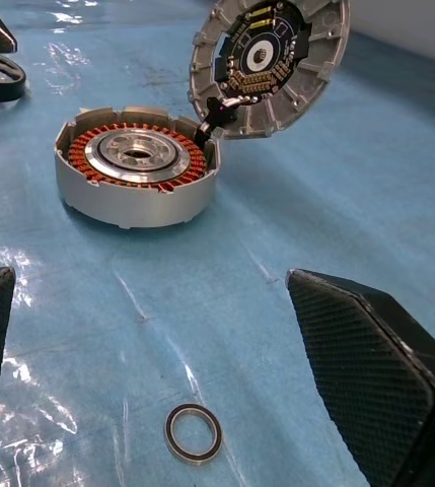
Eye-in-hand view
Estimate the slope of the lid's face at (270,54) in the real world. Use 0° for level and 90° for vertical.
78 deg.

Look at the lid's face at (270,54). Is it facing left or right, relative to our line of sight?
Left.

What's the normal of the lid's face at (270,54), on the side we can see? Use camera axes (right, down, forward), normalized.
x=-0.50, y=0.29, z=-0.82

